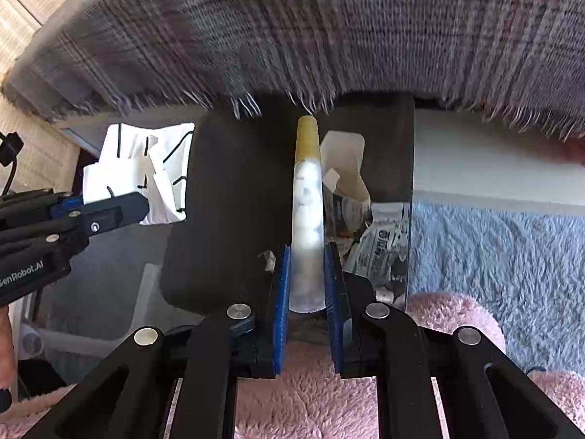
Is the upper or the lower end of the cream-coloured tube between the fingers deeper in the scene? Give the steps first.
Ends: upper (306,116); lower (308,312)
Axis, lower to upper (right, down, forward): [0.02, -0.90, 0.43]
Result: upper
